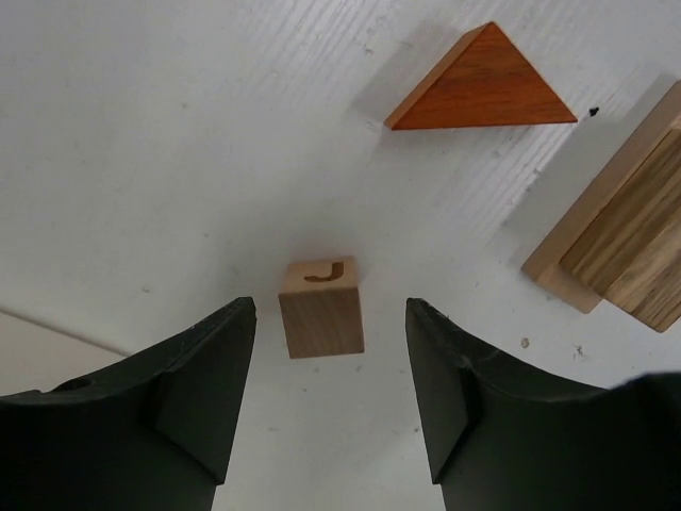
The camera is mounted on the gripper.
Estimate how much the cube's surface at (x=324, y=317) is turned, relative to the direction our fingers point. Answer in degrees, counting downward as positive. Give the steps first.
Normal (right, down, forward): (-0.03, 0.38, -0.92)
Fingers: (0.00, -0.77, 0.64)
Result: -28
